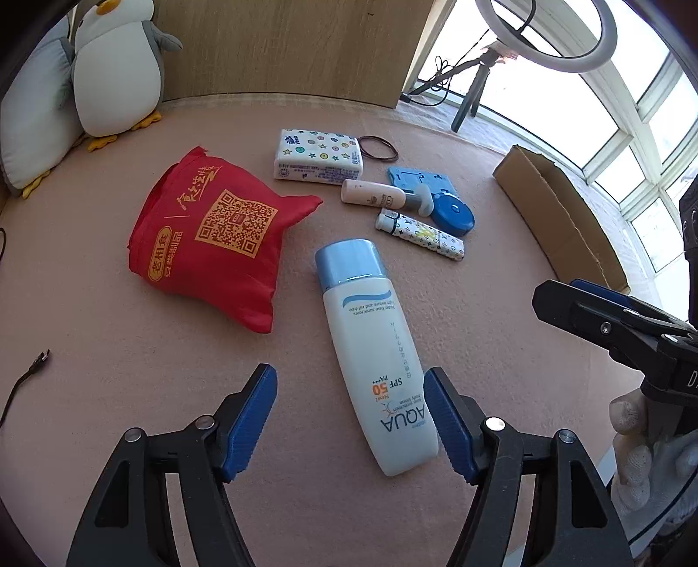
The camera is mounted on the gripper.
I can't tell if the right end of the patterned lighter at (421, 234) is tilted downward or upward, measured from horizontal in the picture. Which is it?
Down

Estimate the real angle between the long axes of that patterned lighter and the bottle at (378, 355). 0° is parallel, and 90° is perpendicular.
58°

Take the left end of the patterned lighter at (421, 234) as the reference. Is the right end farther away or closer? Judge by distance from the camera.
Farther away

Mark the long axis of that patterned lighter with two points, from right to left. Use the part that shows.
(465, 253) and (378, 216)

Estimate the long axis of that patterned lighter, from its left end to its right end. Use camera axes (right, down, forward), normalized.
x=0.94, y=0.33, z=0.09

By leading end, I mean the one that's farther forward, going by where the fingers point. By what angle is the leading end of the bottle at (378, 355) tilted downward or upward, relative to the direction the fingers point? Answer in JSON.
{"direction": "up", "degrees": 58}

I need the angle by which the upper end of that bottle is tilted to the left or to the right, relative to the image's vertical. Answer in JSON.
{"direction": "left", "degrees": 17}

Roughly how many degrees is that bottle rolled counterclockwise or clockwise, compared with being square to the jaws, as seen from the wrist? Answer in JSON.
{"direction": "CCW", "degrees": 20}

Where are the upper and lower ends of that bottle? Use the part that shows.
(341, 240) and (413, 469)

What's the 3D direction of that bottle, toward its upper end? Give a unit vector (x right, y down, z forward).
x=-0.28, y=-0.90, z=0.33

